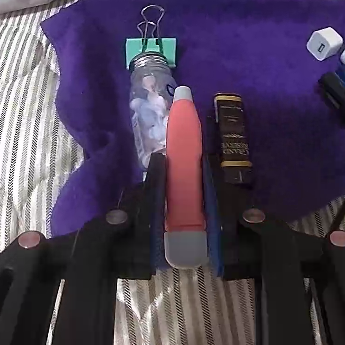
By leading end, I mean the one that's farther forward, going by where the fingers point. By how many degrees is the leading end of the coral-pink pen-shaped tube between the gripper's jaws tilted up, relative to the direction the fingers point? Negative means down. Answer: 45
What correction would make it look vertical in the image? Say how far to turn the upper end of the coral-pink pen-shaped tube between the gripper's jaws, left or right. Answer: 0 degrees.
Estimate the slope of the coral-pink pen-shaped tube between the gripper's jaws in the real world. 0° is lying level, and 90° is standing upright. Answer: 7 degrees.
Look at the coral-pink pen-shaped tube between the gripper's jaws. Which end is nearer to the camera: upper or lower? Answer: The lower end.
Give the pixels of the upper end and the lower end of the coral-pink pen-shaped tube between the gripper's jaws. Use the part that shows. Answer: (184,85) and (184,268)
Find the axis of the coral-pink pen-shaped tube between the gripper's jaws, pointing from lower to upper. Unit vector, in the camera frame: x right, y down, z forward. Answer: (0.01, -0.97, 0.23)
